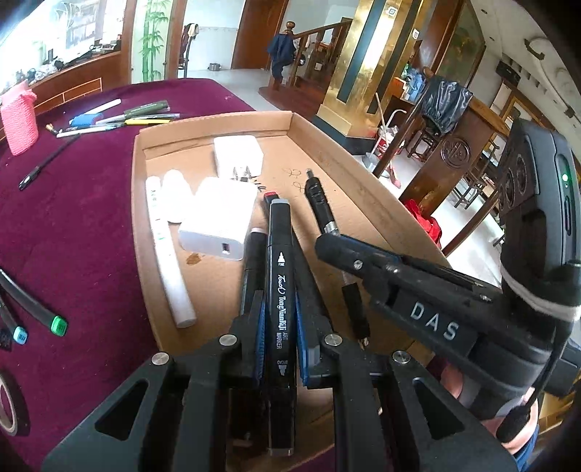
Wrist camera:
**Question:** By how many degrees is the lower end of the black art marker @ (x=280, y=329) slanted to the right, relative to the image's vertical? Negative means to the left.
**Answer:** 1

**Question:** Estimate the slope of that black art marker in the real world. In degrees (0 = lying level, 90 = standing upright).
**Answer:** 11°.

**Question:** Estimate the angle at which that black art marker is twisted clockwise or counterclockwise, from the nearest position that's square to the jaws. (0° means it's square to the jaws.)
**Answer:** 1° CCW.

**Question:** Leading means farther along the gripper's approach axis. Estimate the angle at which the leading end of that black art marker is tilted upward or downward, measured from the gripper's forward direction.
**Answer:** 49° up.

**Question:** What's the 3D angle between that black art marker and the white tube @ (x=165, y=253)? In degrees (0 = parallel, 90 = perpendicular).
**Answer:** 27°.

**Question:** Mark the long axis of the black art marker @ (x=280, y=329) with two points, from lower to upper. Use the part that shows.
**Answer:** (x=283, y=455) and (x=278, y=198)

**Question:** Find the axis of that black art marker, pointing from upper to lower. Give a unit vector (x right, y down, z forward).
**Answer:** (0.04, 0.90, -0.44)

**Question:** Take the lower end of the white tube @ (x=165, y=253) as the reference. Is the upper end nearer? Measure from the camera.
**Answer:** Nope.

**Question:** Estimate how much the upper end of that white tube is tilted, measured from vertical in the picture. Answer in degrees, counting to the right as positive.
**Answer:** -14

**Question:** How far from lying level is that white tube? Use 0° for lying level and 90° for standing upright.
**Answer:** 2°.

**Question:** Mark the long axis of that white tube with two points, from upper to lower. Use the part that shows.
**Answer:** (x=151, y=176) and (x=187, y=327)

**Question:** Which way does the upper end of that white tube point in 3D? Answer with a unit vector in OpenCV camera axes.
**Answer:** (-0.48, -0.77, 0.42)

